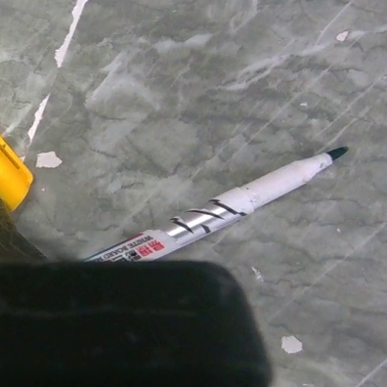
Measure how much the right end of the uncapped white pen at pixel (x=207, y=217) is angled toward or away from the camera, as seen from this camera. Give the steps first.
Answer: Ends: right (x=348, y=151); left (x=91, y=271)
Axis, left to right (right, down, forward): [0.87, -0.46, 0.20]
Result: 12° away from the camera
